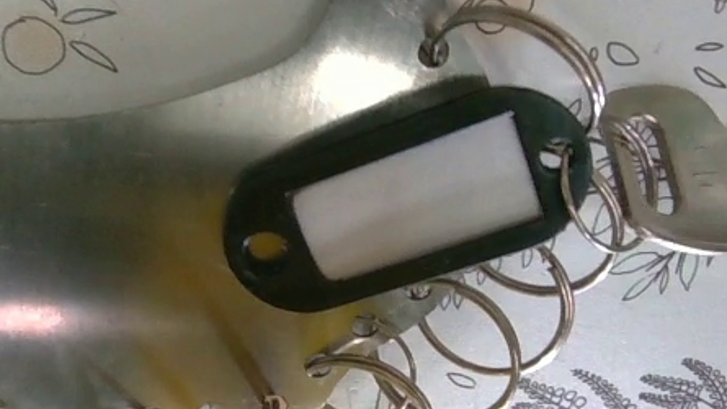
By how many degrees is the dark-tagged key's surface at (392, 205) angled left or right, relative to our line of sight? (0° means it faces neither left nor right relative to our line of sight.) right by 4°
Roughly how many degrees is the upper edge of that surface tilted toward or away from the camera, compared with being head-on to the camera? toward by 18°
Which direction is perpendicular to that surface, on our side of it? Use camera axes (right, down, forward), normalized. [0.03, 0.31, -0.95]
